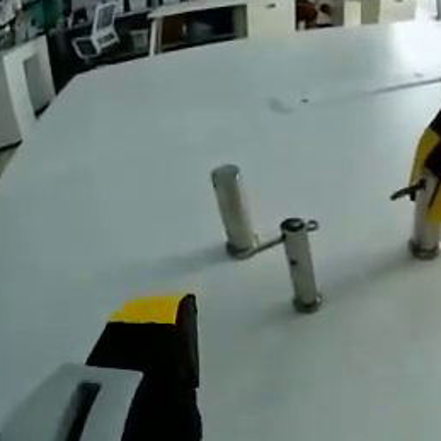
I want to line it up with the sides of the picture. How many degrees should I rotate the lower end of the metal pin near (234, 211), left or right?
turn it 15° left
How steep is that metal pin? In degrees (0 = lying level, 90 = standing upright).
89°
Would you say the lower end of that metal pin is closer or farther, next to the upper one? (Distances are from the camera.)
farther
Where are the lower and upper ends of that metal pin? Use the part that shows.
(247, 256) and (223, 165)
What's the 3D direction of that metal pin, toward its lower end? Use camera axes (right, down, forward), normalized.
x=0.23, y=0.79, z=0.57
